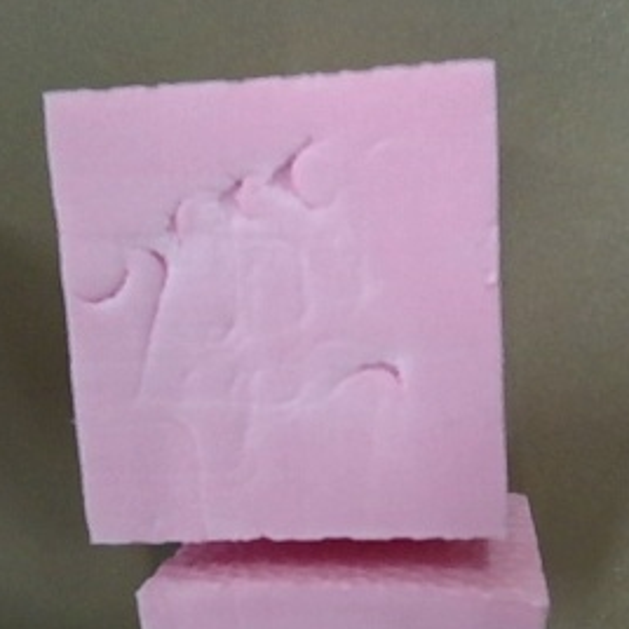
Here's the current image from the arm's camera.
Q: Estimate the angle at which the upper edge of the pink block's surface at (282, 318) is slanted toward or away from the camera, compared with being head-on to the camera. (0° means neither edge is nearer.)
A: 4° toward
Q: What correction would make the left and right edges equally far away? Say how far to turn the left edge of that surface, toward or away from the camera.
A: turn it 10° toward the camera
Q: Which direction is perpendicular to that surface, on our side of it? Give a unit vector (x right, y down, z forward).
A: [-0.13, 0.07, -0.99]
